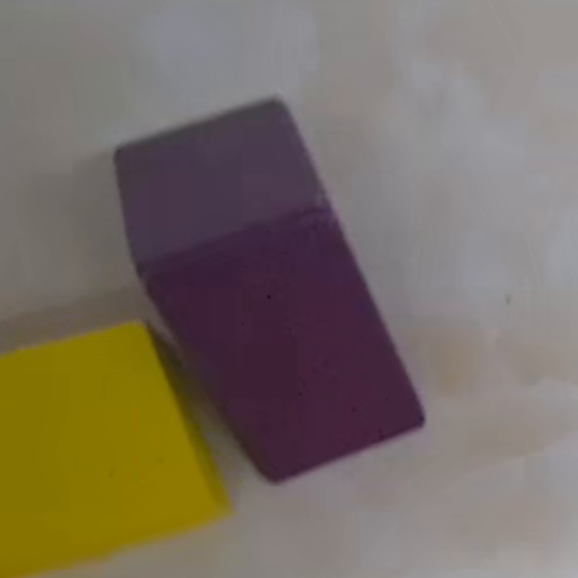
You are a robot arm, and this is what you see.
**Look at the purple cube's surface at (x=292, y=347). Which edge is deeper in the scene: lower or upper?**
the lower edge

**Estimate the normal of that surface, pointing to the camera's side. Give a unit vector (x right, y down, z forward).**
x=0.12, y=0.45, z=-0.88

